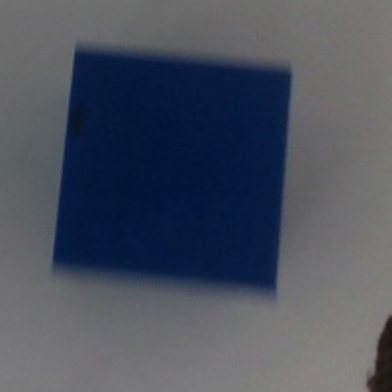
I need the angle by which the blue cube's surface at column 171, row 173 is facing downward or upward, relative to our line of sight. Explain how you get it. Normal (right, down, forward): x=0.13, y=-0.11, z=-0.99
Result: 8 degrees up
